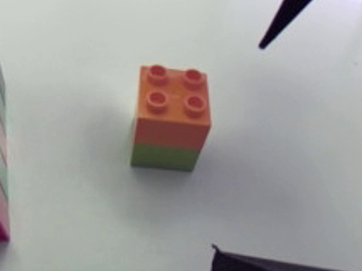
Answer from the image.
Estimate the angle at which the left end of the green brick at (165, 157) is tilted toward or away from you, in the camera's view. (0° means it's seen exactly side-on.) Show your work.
Ends: left (132, 154); right (198, 160)
Axis, right to left (right, down, forward): [-0.98, -0.10, -0.15]
Result: 7° toward.
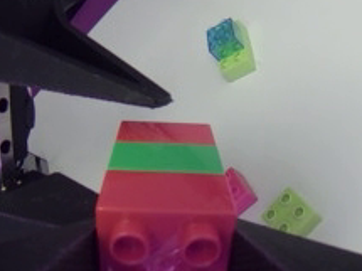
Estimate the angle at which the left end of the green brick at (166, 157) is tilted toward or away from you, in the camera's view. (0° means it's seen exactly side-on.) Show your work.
Ends: left (109, 154); right (223, 159)
Axis, right to left (right, down, forward): [-0.99, -0.05, -0.09]
Result: 3° toward.
